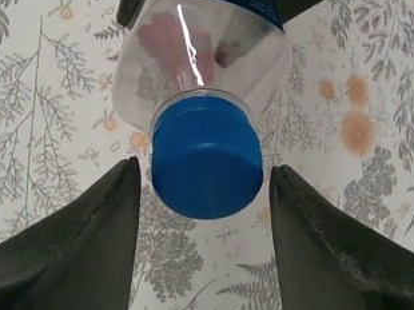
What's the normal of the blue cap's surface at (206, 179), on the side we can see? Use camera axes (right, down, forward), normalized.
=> x=0.09, y=0.59, z=-0.80
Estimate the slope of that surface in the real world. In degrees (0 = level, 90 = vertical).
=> 42°.
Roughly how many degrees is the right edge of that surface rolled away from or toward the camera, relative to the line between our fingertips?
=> 6° away from the camera.
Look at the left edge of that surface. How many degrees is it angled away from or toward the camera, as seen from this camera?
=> 7° toward the camera.
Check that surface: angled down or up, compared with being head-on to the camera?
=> Down.
